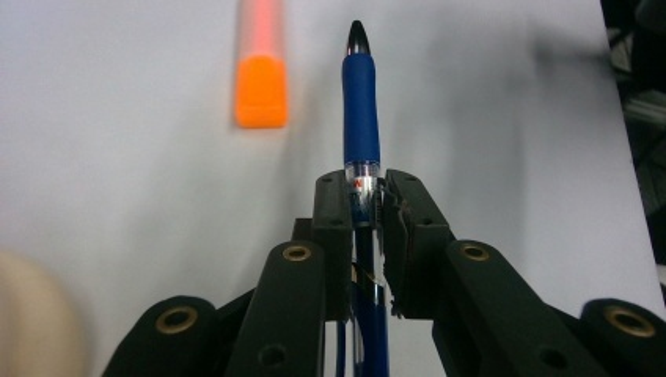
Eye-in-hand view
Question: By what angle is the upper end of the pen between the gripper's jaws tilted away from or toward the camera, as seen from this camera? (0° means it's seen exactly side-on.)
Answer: away from the camera by 14°

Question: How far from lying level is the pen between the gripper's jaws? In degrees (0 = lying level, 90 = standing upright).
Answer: 15°

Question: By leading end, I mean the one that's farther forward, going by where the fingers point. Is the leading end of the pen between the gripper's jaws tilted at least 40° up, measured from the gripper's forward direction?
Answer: yep

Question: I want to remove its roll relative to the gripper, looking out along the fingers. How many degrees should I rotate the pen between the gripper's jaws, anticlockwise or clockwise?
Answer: turn it clockwise by 2°

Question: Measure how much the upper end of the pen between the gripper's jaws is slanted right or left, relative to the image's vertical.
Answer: left by 2°

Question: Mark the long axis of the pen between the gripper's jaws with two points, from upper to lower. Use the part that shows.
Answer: (355, 21) and (370, 376)

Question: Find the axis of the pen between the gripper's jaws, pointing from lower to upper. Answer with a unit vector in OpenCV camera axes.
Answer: (-0.02, -0.98, 0.21)

